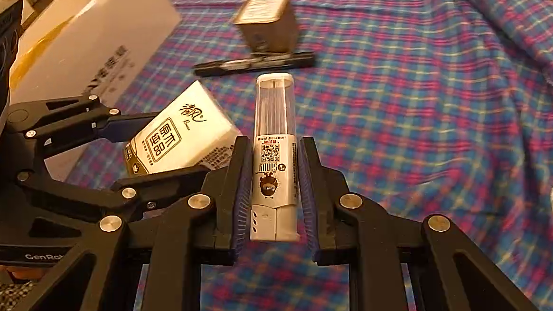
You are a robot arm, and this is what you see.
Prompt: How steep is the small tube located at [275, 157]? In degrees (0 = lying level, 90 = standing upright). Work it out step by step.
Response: Ends: lower [273, 241]; upper [277, 73]
Axis, upper to lower (right, down, forward): x=-0.02, y=0.90, z=-0.44
Up: x=-0.31, y=-0.43, z=-0.85
Result: 0°

